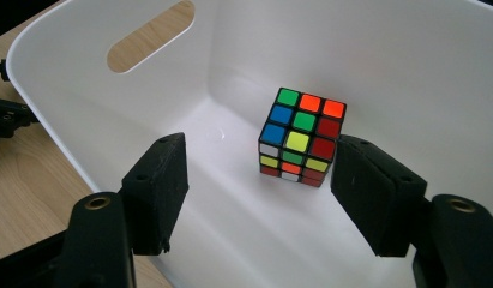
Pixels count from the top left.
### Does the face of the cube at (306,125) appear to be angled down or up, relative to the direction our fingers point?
up

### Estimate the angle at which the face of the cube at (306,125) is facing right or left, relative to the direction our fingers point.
left by 5°

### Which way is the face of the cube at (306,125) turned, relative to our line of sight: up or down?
up

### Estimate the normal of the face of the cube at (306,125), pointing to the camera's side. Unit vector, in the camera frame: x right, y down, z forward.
(-0.02, -0.46, -0.89)

